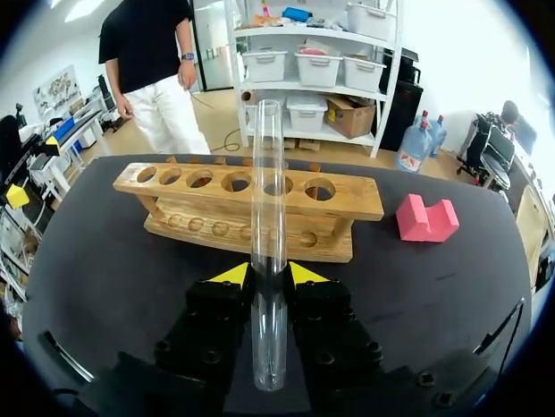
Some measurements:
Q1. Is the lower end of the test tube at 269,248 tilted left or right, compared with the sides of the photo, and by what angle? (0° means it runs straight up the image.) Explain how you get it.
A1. Ends: lower 269,391; upper 270,100
Result: 0°

